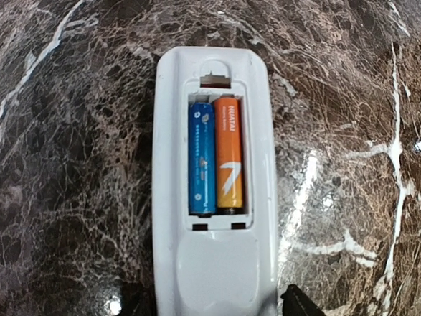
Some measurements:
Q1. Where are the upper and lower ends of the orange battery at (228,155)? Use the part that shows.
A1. (226,97) and (230,213)

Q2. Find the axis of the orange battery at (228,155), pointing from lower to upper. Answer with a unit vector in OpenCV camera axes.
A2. x=-0.02, y=-0.98, z=0.20

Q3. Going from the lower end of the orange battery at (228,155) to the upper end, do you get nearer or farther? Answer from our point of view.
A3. Farther

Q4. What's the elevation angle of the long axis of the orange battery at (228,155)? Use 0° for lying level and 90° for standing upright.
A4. 0 degrees

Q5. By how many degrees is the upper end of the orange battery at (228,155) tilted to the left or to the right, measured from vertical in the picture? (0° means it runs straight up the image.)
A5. 2 degrees left

